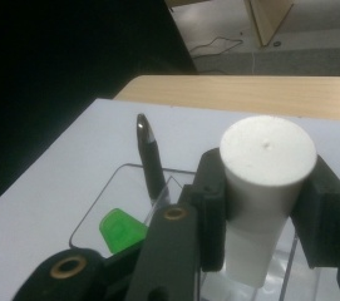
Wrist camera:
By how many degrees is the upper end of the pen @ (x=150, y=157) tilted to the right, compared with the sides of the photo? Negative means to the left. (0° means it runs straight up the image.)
-12
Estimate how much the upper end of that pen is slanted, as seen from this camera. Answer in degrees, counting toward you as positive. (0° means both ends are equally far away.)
31
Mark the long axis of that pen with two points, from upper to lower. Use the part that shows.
(x=140, y=113) and (x=159, y=200)
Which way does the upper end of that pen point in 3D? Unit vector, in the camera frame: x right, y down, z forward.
(-0.14, -0.86, -0.50)
